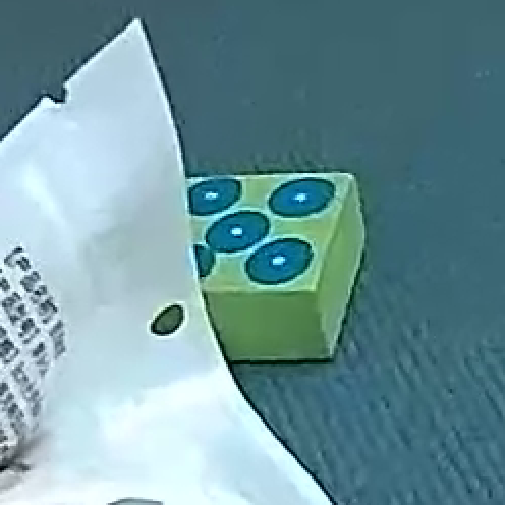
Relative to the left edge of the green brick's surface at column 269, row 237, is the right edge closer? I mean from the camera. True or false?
true

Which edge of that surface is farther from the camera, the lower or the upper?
the upper edge

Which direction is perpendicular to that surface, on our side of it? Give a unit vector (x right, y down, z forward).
x=-0.21, y=-0.75, z=-0.62

